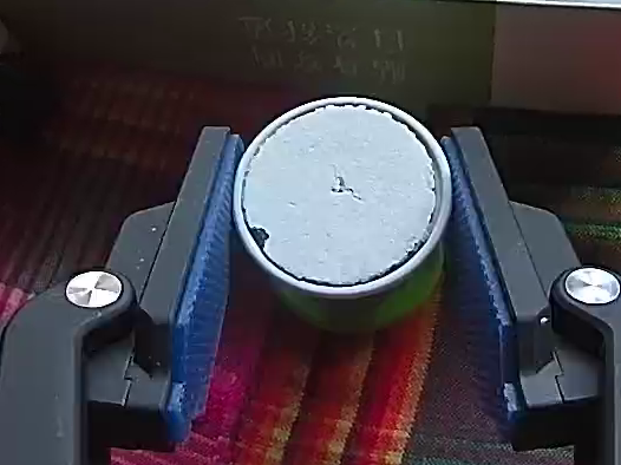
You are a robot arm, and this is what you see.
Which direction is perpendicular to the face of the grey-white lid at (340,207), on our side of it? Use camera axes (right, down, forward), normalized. x=-0.15, y=-0.30, z=-0.94
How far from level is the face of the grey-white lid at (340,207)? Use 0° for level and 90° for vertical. 6 degrees.
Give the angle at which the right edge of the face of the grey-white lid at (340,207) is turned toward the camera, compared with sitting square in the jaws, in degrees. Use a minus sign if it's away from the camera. 7
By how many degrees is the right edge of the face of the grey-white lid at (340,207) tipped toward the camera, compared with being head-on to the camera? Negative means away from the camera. 7
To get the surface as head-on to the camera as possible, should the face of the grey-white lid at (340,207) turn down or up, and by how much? Turn it 20 degrees down.
